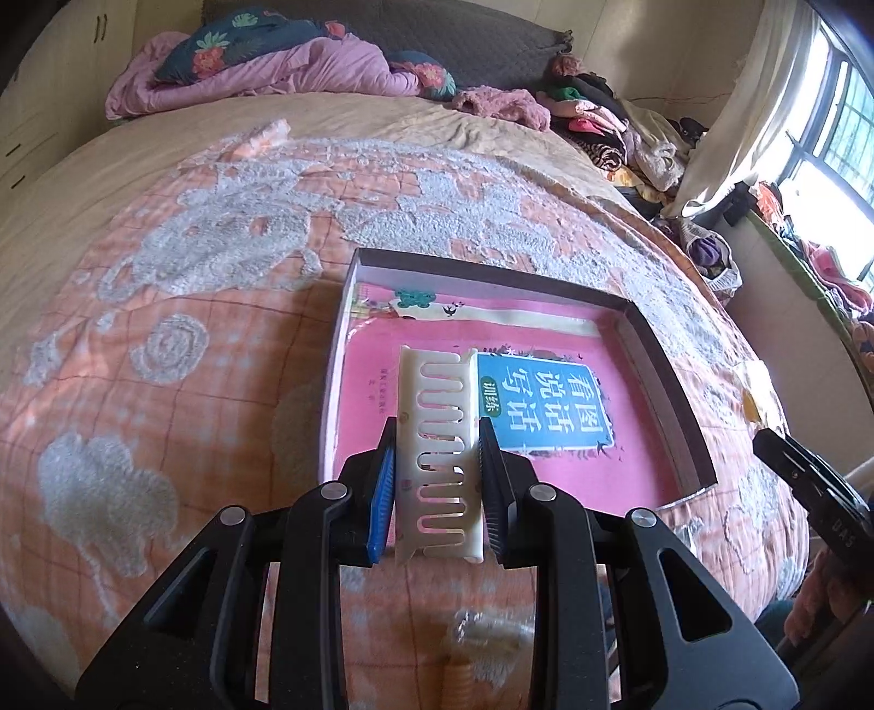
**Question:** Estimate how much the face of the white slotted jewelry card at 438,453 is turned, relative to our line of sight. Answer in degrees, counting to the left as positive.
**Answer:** -5

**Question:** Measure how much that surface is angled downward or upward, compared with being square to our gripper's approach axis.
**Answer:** 34 deg up

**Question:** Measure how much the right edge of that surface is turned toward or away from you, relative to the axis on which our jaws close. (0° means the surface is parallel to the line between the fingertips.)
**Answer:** 4 deg away

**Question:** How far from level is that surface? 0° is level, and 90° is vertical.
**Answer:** 23 deg

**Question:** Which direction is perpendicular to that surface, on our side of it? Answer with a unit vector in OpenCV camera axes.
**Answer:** (0.08, -0.30, -0.95)

